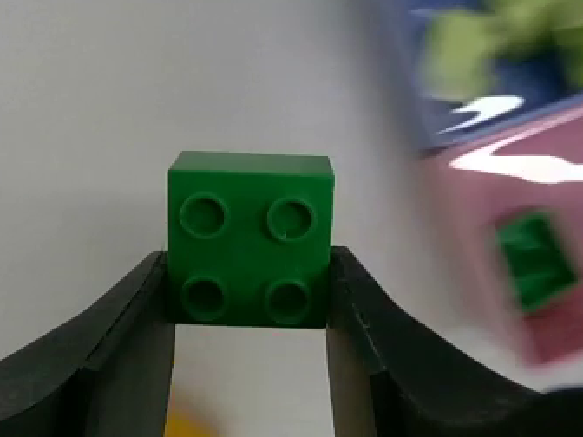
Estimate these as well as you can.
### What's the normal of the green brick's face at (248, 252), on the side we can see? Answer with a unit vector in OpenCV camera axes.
(0.01, 0.23, -0.97)

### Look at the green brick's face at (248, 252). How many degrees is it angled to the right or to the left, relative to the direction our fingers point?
0°.

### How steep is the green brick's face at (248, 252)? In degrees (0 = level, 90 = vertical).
10°.

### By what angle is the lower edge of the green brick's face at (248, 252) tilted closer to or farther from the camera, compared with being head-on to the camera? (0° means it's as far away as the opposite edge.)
Farther by 16°.

